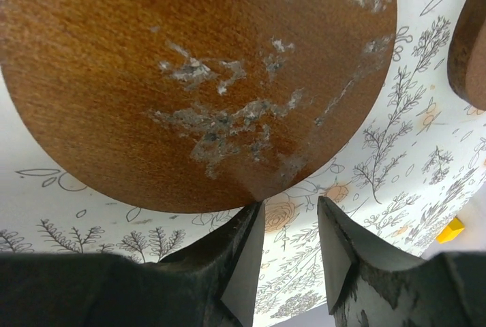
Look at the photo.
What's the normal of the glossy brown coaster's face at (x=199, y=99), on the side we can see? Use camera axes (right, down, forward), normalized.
(0.31, 0.69, -0.65)
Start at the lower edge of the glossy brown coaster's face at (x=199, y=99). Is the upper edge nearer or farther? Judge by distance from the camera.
nearer
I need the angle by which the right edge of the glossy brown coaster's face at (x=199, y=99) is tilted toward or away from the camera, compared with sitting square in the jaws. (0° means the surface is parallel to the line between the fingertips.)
25 degrees away from the camera
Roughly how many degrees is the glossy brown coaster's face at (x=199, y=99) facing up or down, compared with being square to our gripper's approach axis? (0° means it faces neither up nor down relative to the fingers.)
0 degrees
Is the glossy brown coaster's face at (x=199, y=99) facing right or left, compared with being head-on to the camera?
right
